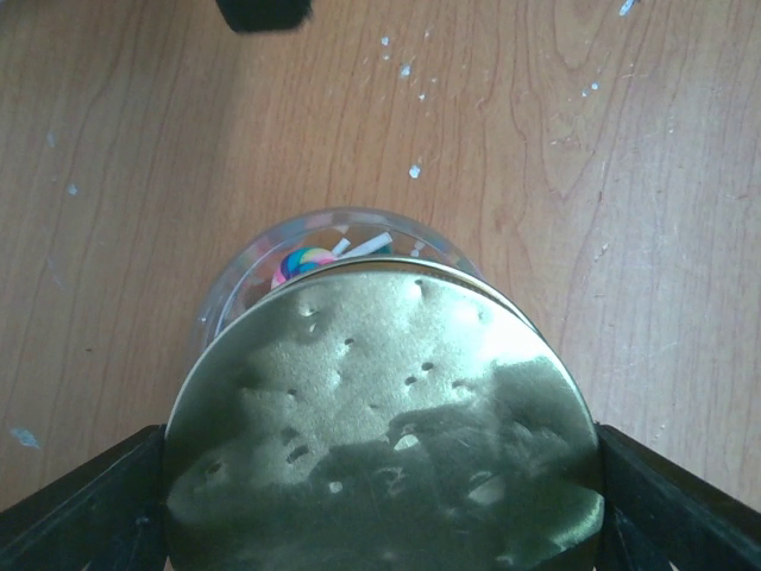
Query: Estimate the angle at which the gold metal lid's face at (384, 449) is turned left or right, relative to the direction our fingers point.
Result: 3 degrees left.
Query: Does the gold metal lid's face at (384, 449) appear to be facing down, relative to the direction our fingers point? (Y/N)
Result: N
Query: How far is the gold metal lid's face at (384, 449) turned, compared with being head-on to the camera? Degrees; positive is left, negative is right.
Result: 3
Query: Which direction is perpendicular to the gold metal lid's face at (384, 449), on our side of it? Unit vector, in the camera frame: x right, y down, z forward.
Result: (-0.05, 0.02, -1.00)
